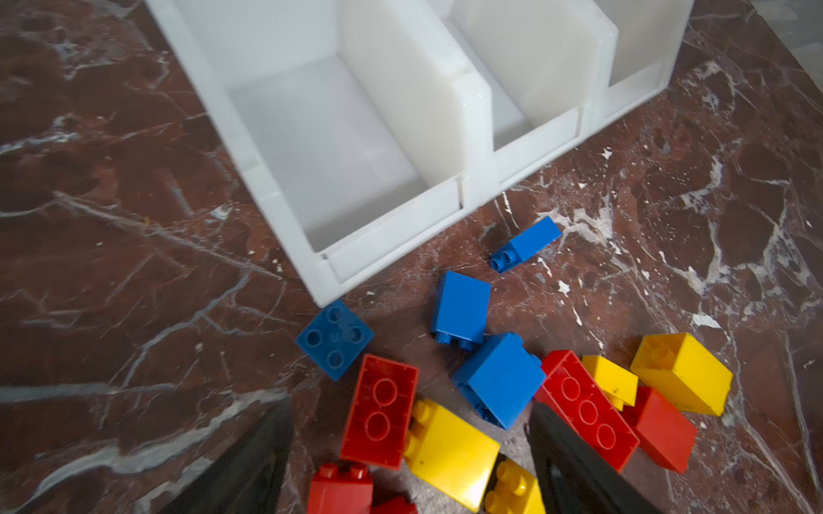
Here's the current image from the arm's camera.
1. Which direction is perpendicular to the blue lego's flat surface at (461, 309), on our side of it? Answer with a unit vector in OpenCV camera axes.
x=0.20, y=-0.29, z=-0.94
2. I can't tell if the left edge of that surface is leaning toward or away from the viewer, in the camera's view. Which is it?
Toward the viewer.
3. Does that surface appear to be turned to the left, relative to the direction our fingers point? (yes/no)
No.
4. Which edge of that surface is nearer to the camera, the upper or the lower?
The lower edge.
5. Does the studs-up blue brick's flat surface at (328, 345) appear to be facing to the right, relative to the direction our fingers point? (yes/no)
Yes.
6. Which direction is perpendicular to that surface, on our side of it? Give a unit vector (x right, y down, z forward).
x=0.21, y=-0.29, z=-0.94
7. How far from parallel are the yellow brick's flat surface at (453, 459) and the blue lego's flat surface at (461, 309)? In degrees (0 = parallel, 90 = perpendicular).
1°.
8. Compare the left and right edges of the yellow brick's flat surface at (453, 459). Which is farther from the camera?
The right edge.
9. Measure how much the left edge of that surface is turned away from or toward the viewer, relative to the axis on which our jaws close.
11° toward the viewer.
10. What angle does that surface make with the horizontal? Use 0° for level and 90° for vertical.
1°.
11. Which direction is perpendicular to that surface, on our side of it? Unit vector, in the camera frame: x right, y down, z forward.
x=0.20, y=-0.31, z=-0.93
